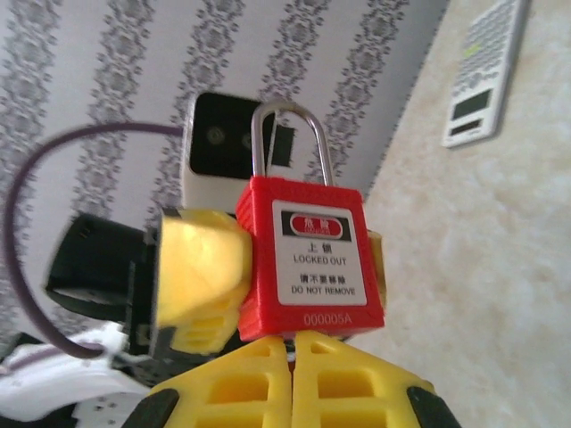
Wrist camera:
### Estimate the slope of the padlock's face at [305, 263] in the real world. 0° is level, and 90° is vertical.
87 degrees.

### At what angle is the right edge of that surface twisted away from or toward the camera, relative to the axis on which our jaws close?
Away from the camera by 20 degrees.

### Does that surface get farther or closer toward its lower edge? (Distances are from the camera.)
Closer.

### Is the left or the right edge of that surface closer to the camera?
The left edge.

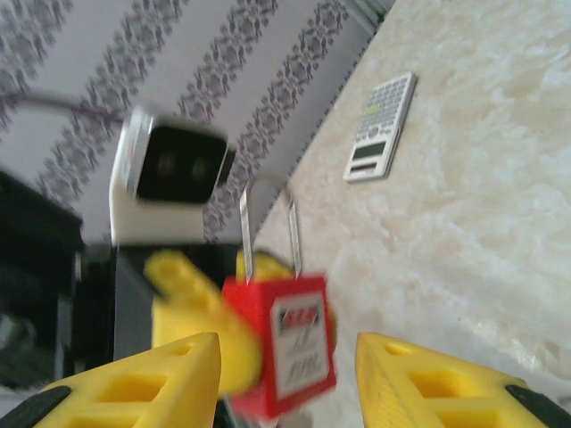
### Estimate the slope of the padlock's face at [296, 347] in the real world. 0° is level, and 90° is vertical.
82 degrees.

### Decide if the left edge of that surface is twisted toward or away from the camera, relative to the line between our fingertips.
Toward the camera.

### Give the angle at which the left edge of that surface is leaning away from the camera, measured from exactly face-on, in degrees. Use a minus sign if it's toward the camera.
-47

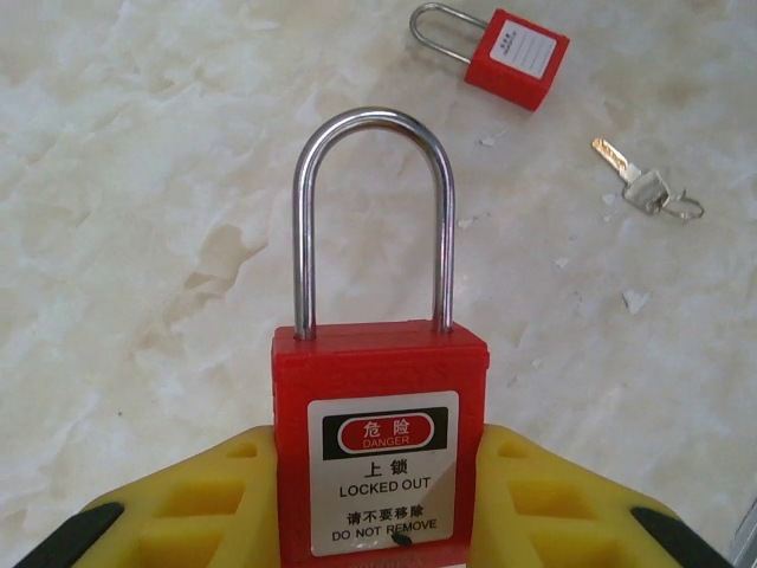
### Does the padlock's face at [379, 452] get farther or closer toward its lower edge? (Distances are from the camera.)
Farther.

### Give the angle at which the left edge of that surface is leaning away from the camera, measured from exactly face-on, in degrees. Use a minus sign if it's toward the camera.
-12

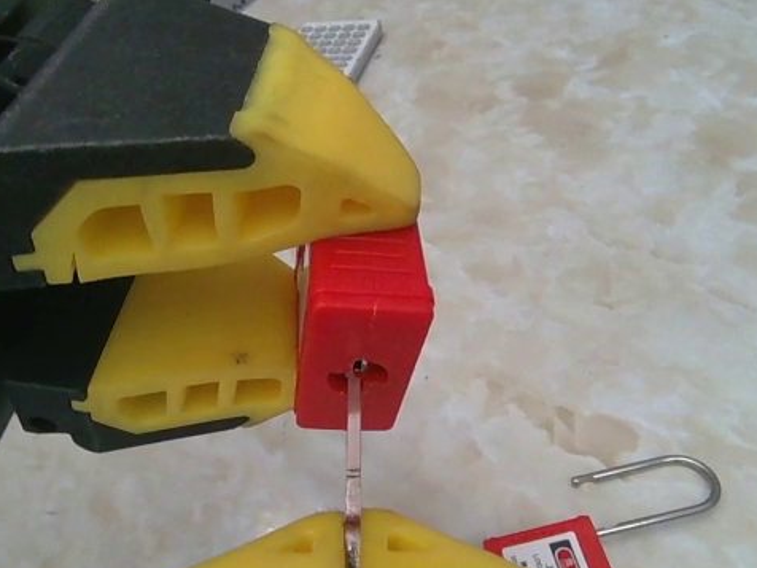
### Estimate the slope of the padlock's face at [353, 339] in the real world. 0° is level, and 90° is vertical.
86 degrees.

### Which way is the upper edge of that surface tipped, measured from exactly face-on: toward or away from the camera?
Toward the camera.

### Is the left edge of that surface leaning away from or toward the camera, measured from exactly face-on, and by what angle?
Toward the camera by 4 degrees.

